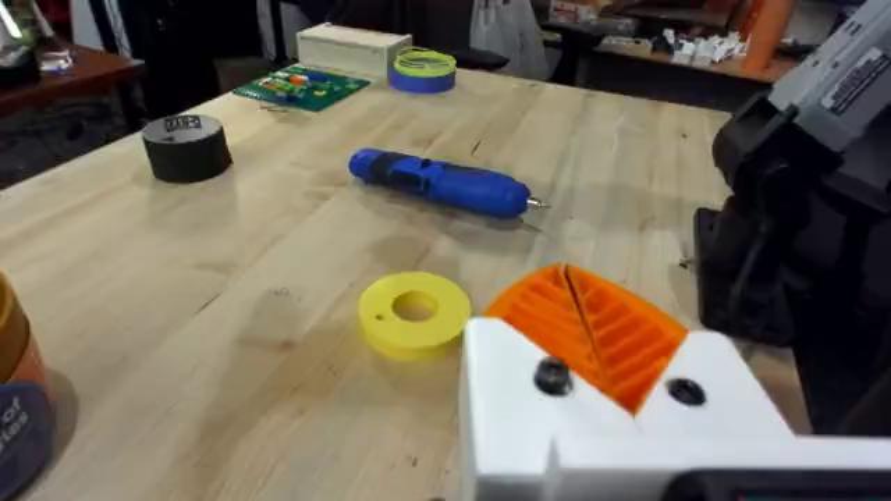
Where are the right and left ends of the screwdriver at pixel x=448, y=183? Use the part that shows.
x=546, y=207 and x=350, y=159
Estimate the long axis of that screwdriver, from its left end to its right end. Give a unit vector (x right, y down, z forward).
[0.91, 0.26, -0.31]
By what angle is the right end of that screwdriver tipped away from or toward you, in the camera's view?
21 degrees toward.
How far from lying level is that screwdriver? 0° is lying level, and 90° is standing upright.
1 degree.
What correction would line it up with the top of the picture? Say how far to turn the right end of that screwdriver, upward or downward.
Turn it 14 degrees up.
